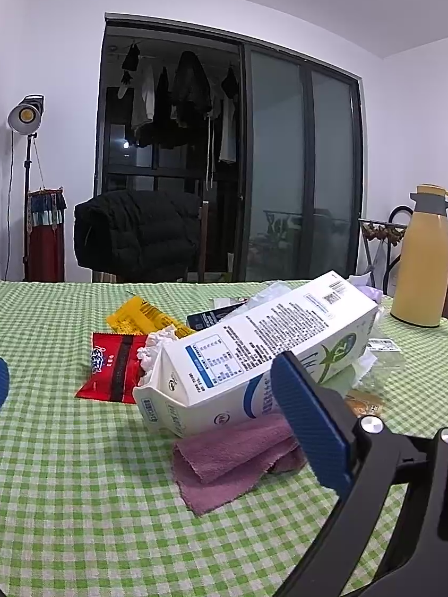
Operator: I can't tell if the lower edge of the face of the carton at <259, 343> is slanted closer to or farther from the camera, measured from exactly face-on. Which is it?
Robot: Closer.
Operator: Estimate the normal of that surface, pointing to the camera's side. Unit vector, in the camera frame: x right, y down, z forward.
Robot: x=-0.07, y=-0.76, z=-0.65
